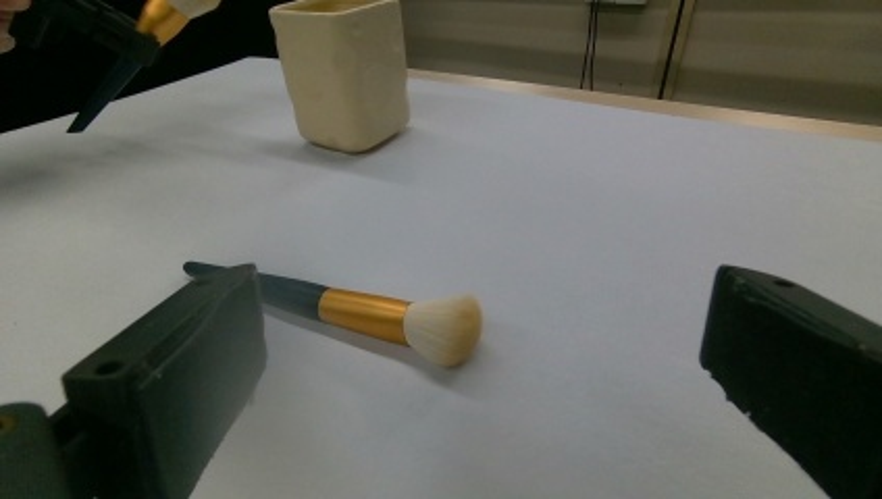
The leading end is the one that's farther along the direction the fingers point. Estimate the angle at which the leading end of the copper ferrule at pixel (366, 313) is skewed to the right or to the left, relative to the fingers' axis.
left by 67°
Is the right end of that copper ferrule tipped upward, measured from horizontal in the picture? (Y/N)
N
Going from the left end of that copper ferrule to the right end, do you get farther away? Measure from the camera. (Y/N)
N
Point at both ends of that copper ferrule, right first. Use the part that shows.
(411, 324) and (319, 302)
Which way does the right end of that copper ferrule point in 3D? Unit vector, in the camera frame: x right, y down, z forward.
[0.92, 0.16, -0.36]
